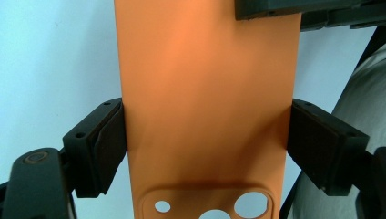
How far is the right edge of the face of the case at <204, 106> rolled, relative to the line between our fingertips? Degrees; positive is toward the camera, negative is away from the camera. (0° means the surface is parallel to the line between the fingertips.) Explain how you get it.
Normal (right, down, forward): [0.05, 0.26, -0.96]
Line between the fingertips: [1.00, 0.00, 0.00]
Result: -3
